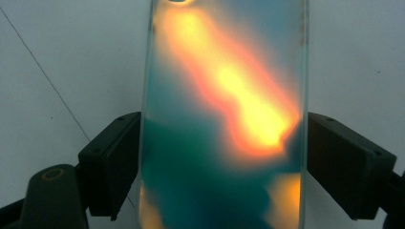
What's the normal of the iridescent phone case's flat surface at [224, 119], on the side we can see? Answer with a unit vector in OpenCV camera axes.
x=0.00, y=-0.08, z=-1.00

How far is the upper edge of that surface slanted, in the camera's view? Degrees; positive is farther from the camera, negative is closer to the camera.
3

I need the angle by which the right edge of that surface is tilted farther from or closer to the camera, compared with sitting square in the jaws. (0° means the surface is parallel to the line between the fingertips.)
closer by 1°

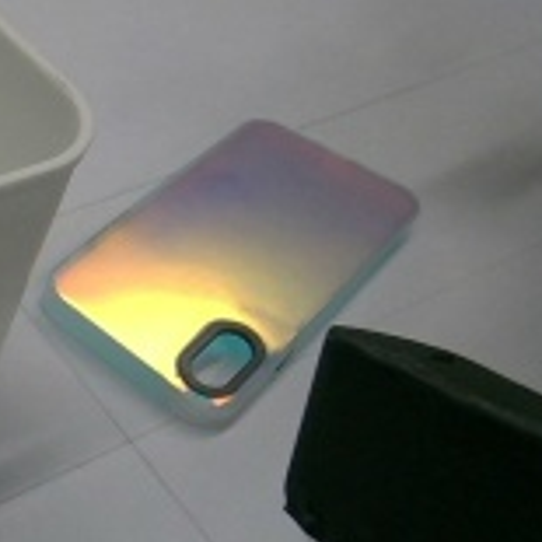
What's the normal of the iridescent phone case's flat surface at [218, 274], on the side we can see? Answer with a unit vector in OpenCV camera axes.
x=0.38, y=-0.70, z=-0.60

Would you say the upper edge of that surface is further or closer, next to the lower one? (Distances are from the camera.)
further

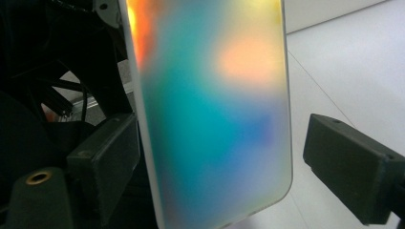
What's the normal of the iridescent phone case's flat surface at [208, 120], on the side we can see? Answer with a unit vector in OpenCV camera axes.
x=0.27, y=0.10, z=-0.96

